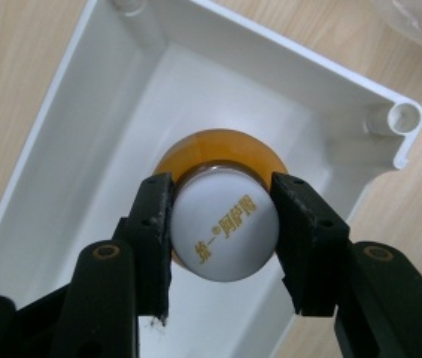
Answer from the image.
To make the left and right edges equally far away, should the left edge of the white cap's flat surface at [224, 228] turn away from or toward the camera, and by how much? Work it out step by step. Normal (right, down, forward): (0.08, 0.01, -1.00)
Result: turn it 7° away from the camera
